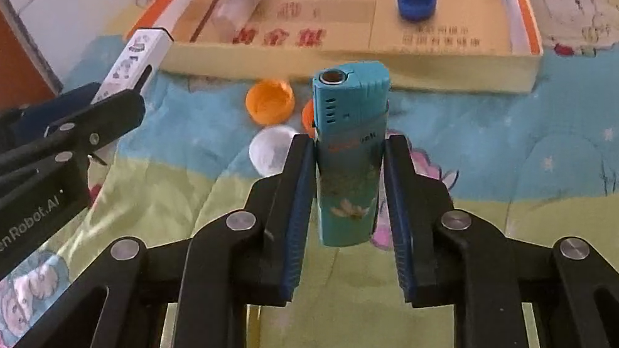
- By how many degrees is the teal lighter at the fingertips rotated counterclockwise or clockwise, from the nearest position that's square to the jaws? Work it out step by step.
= Ends: lower x=348, y=247; upper x=353, y=60
Axis, upper to lower (right, down, forward): [0.03, 0.78, 0.62]
Fingers: [0.10, -0.56, 0.82]
Result: 1 deg clockwise.
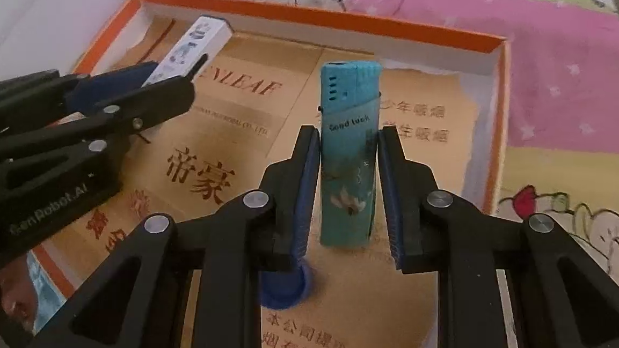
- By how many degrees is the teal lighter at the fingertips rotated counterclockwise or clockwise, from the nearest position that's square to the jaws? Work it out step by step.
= Ends: upper x=351, y=60; lower x=346, y=246
Axis, lower to upper (right, down, forward): [-0.01, -0.88, -0.48]
Fingers: [0.11, -0.59, 0.80]
Result: 1 deg clockwise.
